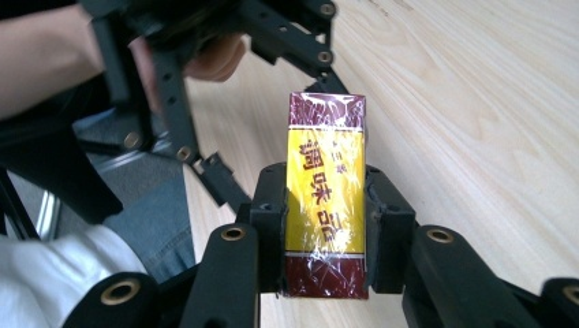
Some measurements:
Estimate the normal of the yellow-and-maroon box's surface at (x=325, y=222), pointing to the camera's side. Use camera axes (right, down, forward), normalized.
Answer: (-0.05, -0.22, -0.97)
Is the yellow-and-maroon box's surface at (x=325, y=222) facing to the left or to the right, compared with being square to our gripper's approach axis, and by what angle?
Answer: left by 4 degrees
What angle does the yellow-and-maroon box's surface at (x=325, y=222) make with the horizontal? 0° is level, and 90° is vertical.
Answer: 23 degrees
